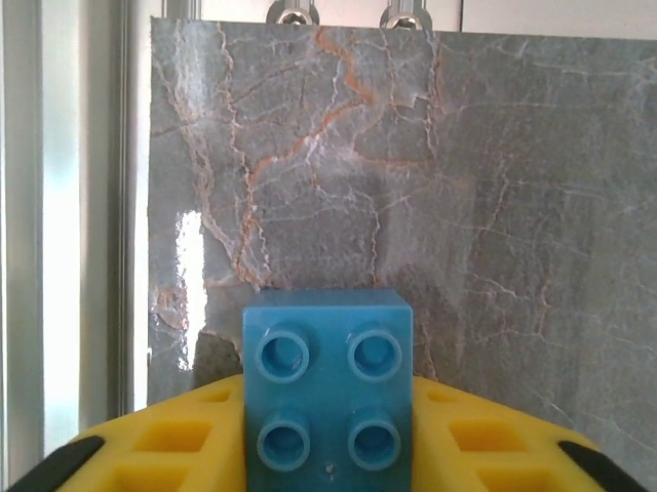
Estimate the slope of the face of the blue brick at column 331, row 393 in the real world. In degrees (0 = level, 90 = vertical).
2 degrees

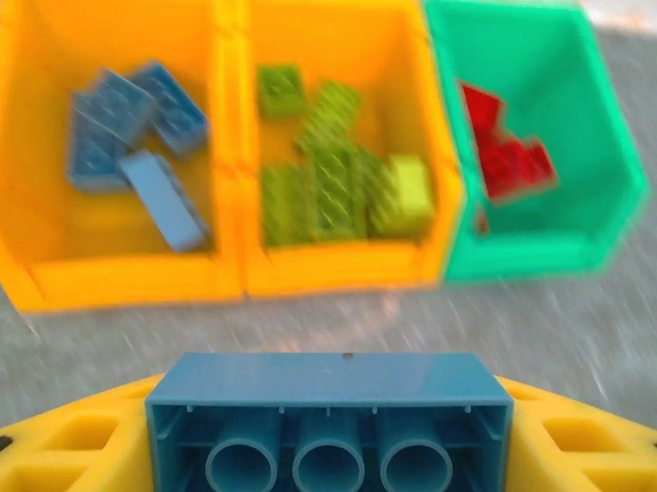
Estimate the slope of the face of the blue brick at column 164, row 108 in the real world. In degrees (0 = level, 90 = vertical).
4 degrees

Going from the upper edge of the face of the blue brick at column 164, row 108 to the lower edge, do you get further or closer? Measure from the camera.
closer

